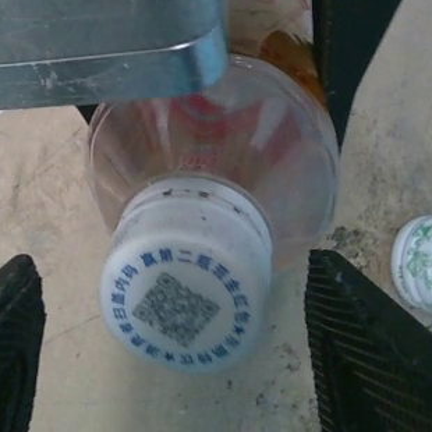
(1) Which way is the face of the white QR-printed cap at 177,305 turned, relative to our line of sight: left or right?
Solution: Left
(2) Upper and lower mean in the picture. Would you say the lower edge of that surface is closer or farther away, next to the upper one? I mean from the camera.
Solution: Farther away
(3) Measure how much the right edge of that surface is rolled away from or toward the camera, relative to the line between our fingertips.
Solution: Toward the camera by 9°
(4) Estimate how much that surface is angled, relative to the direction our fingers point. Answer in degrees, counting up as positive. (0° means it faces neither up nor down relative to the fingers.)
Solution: 11
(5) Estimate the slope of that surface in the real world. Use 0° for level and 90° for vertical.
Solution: 41°
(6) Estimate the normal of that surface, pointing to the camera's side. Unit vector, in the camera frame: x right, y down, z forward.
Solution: x=-0.10, y=0.49, z=-0.87
